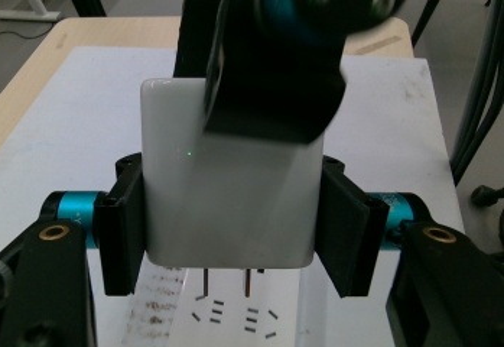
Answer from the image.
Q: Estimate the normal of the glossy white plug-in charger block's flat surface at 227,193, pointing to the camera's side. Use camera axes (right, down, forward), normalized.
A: x=0.16, y=0.23, z=-0.96
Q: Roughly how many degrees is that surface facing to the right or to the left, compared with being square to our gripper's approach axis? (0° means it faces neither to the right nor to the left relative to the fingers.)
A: left by 1°
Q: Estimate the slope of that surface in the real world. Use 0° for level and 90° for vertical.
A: 48°
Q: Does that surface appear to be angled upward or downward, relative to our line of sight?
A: down
